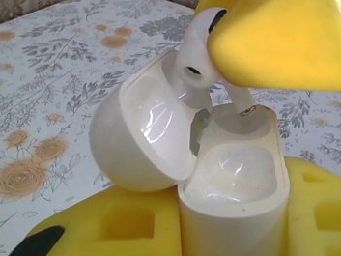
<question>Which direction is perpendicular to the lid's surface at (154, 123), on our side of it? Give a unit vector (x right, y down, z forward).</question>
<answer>[0.75, -0.53, -0.39]</answer>
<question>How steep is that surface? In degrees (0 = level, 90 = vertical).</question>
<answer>45 degrees</answer>
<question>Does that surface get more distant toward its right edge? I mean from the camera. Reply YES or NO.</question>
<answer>YES</answer>
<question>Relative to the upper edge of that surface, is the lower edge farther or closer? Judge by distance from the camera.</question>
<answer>Closer</answer>
